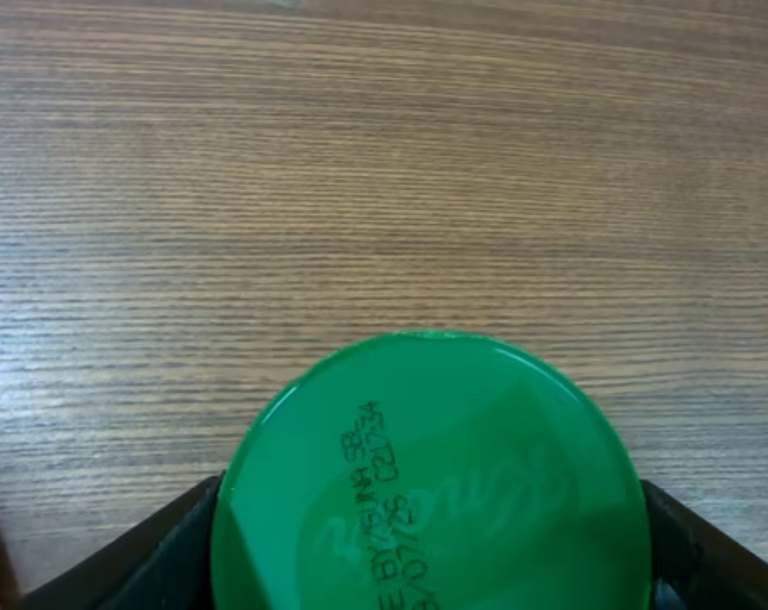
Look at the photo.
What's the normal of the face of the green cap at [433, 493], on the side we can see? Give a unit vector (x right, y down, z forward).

[-0.01, -0.26, -0.96]

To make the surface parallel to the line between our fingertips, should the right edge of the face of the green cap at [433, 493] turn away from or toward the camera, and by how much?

Turn it toward the camera by 4°.

